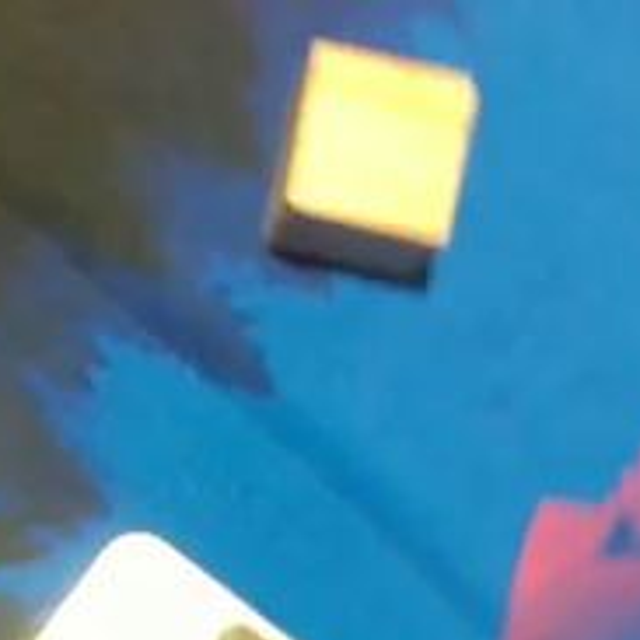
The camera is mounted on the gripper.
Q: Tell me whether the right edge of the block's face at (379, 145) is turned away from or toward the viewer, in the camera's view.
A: Away from the viewer.
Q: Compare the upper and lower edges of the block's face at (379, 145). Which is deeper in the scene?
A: The upper edge.
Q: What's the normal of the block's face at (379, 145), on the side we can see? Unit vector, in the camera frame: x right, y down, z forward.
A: (0.16, -0.19, -0.97)
